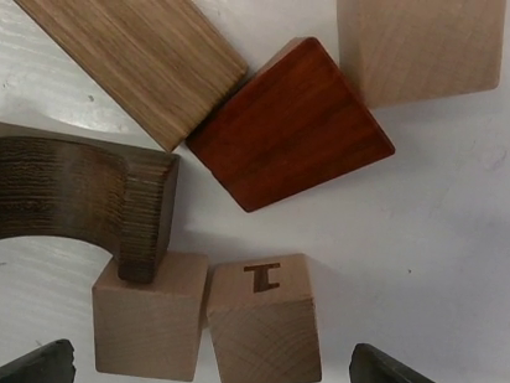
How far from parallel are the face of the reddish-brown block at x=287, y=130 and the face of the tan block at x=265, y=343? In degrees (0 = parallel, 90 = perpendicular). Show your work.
Normal (right, down, forward): [-0.54, 0.60, -0.59]
Other normal: [0.00, 0.27, -0.96]
Result: 43 degrees.
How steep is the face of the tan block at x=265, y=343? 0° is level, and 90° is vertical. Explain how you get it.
Normal (right, down, forward): [0.00, 0.27, -0.96]
Up: [0.00, 0.27, -0.96]
Result: 0 degrees.
